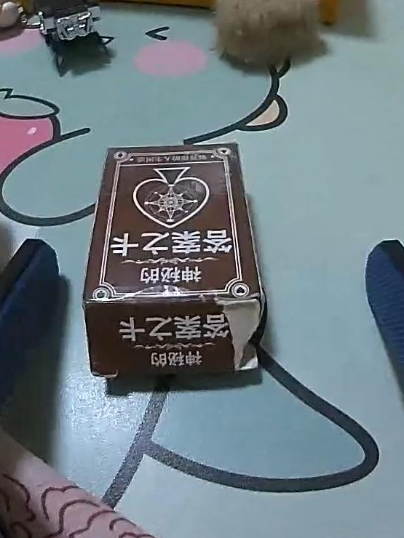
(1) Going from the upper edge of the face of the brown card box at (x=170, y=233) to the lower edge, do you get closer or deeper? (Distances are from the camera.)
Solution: Closer.
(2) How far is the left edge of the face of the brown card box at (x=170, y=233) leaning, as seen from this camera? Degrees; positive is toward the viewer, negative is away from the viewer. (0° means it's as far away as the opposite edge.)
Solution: -5
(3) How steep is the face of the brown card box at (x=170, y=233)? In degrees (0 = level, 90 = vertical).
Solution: 3 degrees.
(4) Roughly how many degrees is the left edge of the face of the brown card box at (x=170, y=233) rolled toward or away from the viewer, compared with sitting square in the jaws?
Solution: 0 degrees.
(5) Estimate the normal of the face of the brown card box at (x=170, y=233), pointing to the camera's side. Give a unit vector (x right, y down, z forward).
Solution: x=-0.02, y=-0.58, z=-0.81
